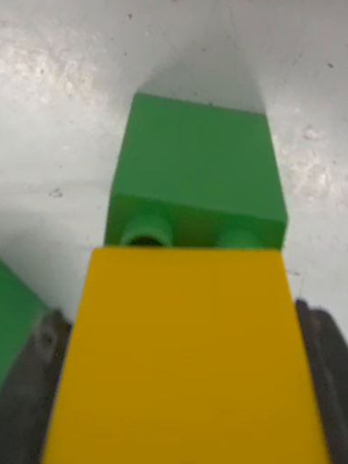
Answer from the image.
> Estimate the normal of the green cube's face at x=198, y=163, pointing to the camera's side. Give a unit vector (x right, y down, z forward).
[0.15, -0.71, -0.68]
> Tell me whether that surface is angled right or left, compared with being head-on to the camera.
right
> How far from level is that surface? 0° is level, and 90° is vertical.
82°
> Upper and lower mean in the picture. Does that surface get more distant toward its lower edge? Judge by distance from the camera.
no
